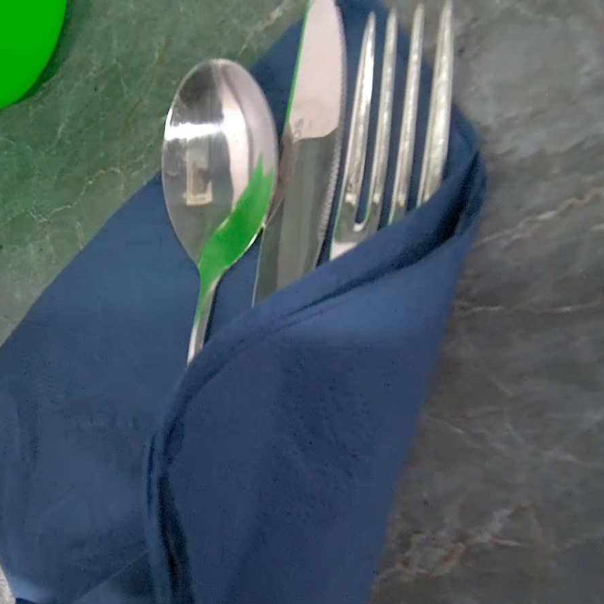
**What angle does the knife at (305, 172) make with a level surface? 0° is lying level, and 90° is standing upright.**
0°

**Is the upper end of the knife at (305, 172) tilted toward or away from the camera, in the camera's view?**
away from the camera

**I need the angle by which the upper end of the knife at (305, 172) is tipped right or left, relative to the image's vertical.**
10° right

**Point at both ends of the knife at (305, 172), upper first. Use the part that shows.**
(336, 0) and (281, 307)

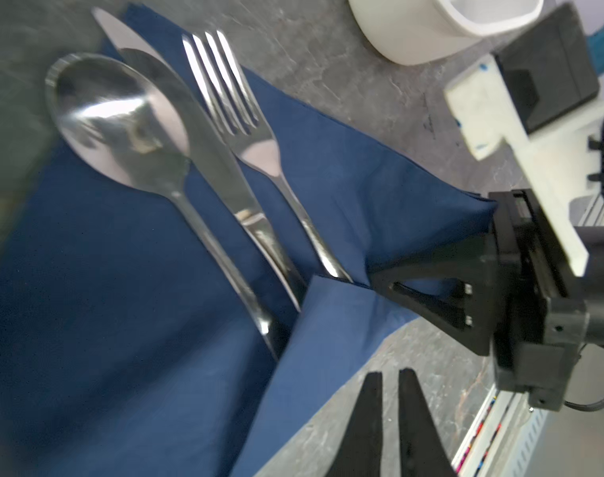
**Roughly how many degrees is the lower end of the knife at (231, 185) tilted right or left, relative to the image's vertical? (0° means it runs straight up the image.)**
32° right

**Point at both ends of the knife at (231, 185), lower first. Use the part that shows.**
(307, 304) and (116, 2)

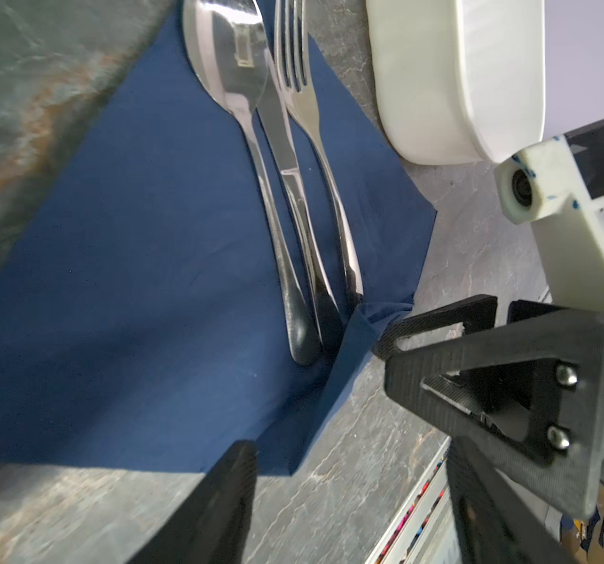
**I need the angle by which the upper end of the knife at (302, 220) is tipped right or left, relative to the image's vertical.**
15° left

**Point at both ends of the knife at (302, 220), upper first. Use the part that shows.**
(259, 58) and (339, 356)

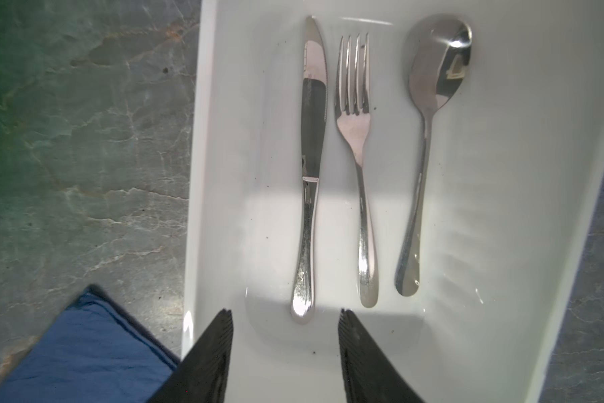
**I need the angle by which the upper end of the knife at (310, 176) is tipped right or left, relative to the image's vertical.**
3° right

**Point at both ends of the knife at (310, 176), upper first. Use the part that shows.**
(318, 18) and (303, 321)

